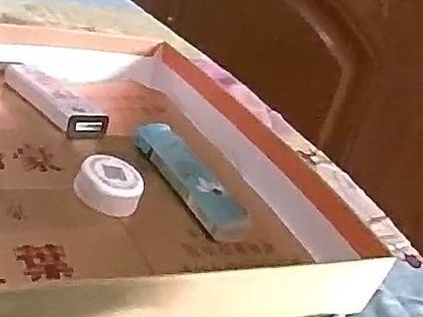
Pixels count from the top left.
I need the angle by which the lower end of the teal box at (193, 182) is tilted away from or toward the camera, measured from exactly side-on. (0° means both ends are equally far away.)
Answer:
38 degrees toward the camera
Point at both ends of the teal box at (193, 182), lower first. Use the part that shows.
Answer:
(241, 241) and (142, 124)
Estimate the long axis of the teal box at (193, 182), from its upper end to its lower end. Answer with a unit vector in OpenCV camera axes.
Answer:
[0.55, 0.57, -0.61]
